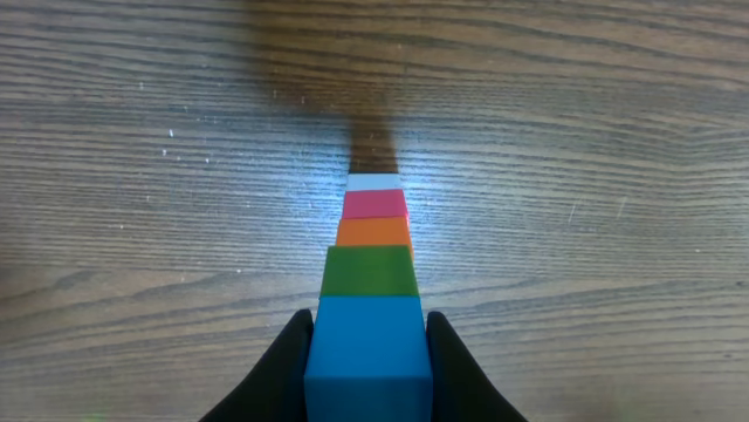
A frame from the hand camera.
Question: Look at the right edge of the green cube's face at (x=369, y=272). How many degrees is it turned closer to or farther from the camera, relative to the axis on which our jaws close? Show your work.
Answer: Normal (right, down, forward): x=-0.01, y=-0.90, z=-0.43
Line between the fingertips: x=1.00, y=0.02, z=0.00
Result: Closer to the camera by 2 deg.

